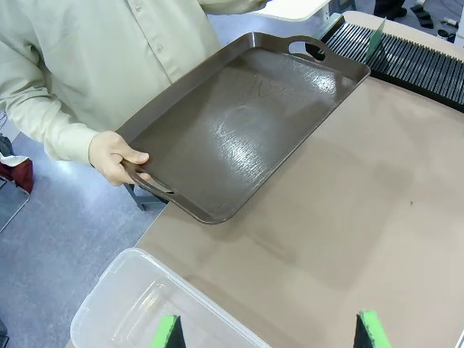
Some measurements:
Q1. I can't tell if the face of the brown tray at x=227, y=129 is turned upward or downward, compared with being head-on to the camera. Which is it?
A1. Up

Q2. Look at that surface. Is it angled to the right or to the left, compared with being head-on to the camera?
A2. Left

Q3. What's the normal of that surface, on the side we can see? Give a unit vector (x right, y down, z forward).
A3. x=-0.28, y=-0.57, z=-0.77

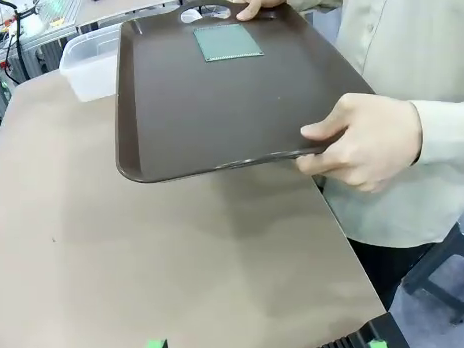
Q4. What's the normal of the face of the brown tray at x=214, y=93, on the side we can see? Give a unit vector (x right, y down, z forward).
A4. x=-0.03, y=-0.68, z=-0.73

